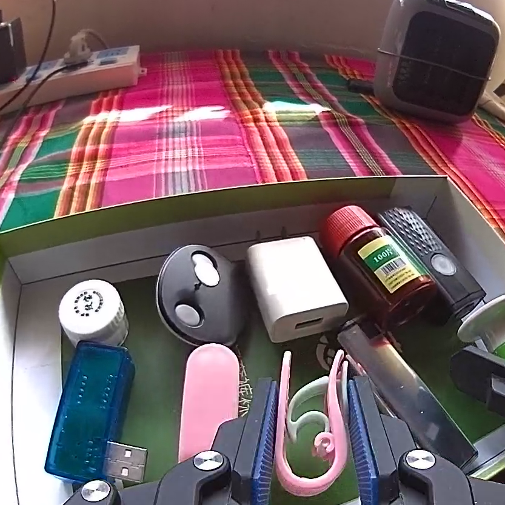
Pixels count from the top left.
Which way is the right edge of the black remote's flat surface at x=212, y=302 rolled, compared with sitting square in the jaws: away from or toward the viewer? Away
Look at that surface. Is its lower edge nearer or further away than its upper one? Nearer
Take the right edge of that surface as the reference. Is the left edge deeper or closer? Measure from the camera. Closer
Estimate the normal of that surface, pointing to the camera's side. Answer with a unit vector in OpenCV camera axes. (0.49, -0.51, -0.71)
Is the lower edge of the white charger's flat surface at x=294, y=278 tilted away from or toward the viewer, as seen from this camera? Toward
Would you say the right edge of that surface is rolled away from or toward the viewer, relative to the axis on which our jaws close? Away
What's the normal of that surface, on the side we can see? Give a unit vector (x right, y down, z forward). (0.05, -0.70, -0.71)
